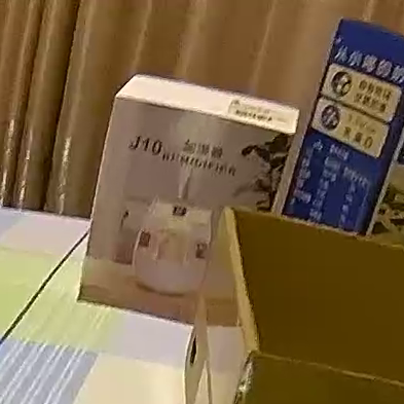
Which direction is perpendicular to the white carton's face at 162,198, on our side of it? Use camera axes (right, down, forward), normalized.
[-0.12, 0.26, -0.96]

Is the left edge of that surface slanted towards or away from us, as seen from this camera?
Away

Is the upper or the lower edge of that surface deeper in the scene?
Lower

